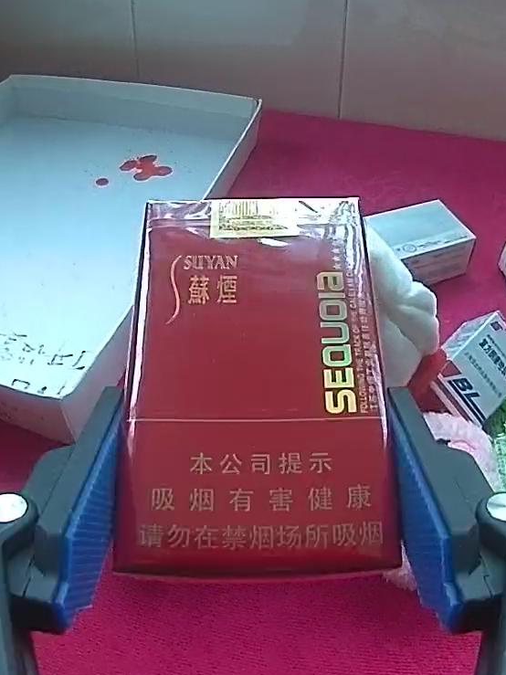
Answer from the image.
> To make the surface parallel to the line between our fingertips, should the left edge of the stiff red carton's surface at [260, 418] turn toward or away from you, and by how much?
Turn it toward me by 1°
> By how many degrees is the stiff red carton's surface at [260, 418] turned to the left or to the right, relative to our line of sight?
Left by 1°
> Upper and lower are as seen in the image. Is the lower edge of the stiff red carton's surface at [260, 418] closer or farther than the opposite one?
Closer
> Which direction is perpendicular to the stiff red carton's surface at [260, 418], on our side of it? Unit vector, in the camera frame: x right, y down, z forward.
[-0.02, -0.41, -0.91]
